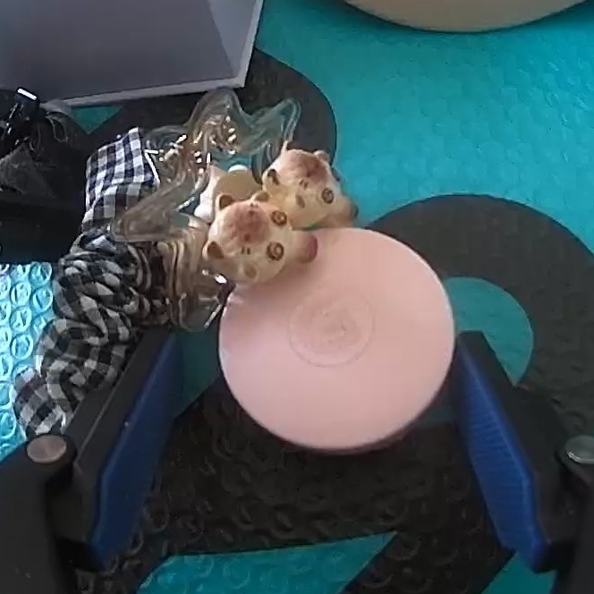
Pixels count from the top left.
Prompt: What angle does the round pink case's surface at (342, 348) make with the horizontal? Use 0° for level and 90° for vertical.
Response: 6 degrees

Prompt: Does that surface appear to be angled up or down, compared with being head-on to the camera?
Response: Up

